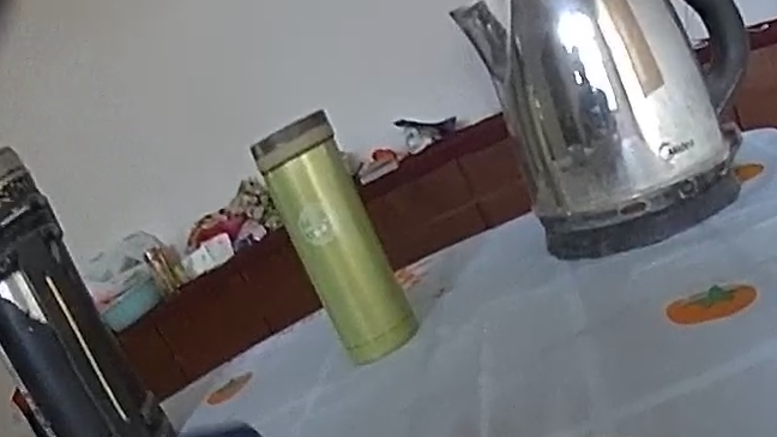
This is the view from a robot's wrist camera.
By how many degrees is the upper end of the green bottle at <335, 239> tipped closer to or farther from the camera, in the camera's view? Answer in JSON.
{"direction": "closer", "degrees": 7}

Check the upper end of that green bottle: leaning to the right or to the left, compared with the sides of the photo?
Left

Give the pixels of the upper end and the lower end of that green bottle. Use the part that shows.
<291, 123> and <385, 354>

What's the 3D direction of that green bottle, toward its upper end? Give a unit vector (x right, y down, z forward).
(-0.39, -0.92, -0.12)

